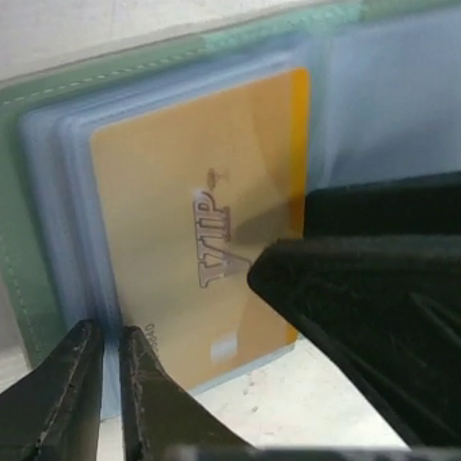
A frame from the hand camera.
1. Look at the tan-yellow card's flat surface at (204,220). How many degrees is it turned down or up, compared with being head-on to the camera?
Down by 26 degrees
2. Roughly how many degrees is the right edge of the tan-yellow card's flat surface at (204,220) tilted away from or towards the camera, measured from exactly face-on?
Away from the camera by 31 degrees
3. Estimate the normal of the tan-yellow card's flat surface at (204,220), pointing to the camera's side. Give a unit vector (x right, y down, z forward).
(0.51, 0.41, -0.76)
